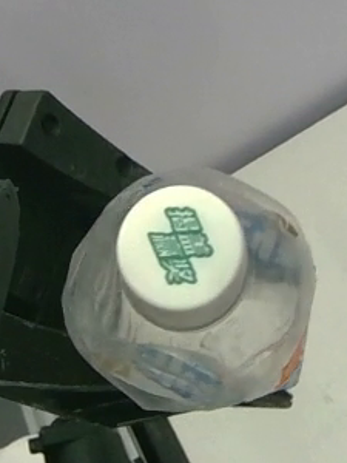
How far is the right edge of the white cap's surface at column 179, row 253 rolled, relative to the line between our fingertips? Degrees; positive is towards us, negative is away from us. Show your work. Normal (right, down, forward): (-0.01, -0.23, -0.97)
Line between the fingertips: (1.00, 0.00, -0.03)
Result: -1
